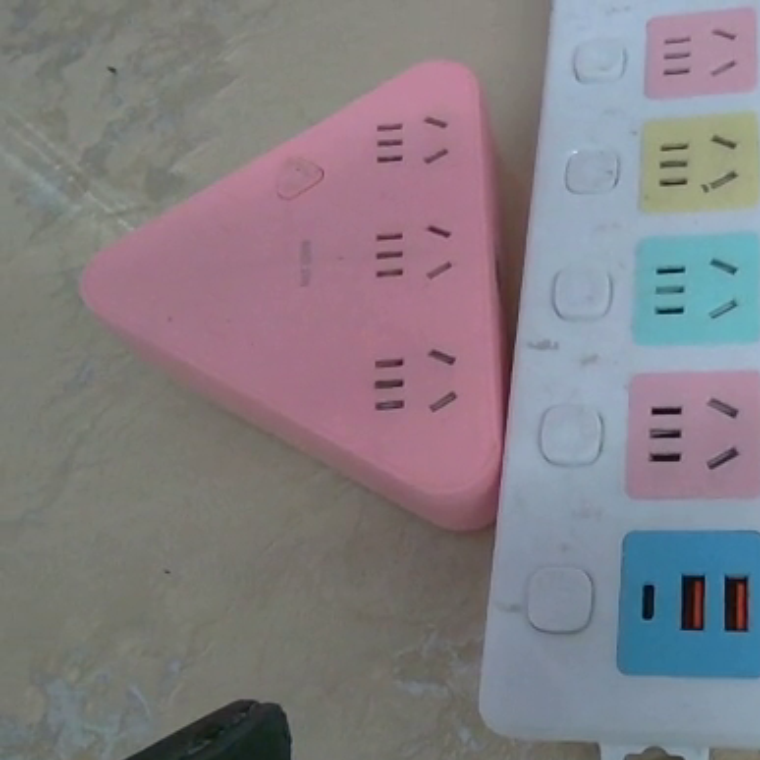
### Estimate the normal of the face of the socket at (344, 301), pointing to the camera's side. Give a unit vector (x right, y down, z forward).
(-0.27, -0.46, -0.85)

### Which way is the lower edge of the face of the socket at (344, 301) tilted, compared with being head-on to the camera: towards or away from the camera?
towards

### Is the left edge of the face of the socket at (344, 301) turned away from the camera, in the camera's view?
yes

